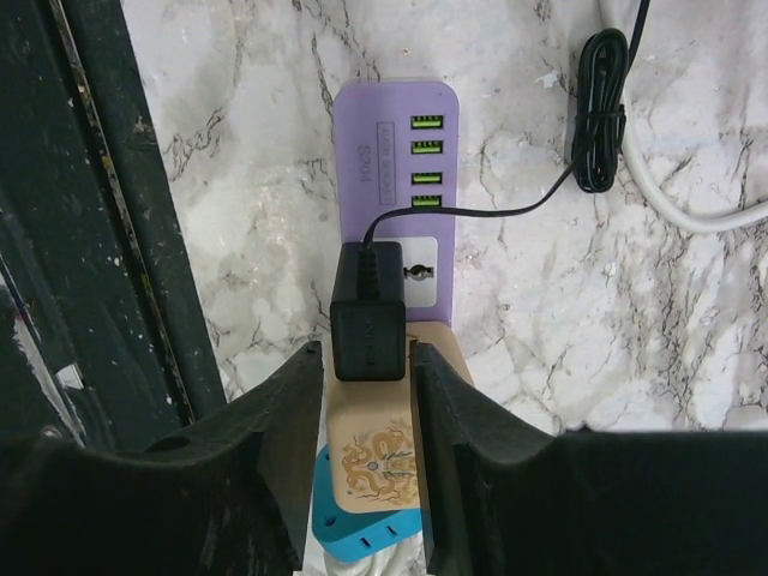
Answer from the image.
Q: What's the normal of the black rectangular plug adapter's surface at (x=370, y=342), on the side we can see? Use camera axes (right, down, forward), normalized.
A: x=0.01, y=0.50, z=-0.87
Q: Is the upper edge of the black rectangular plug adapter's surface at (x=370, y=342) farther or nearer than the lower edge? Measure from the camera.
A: nearer
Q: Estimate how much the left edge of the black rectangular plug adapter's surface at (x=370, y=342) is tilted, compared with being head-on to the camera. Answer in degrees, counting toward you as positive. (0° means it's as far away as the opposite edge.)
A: -1
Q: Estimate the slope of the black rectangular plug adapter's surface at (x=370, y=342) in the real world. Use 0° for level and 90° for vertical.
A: 4 degrees
